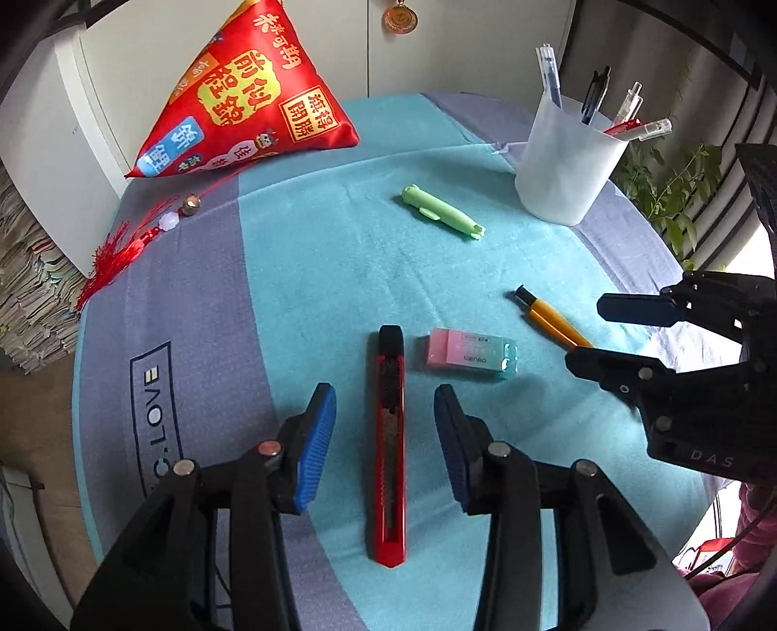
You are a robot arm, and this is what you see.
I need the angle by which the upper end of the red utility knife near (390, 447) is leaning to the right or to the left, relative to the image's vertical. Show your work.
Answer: Ends: upper (390, 324); lower (390, 568)
Result: 0°
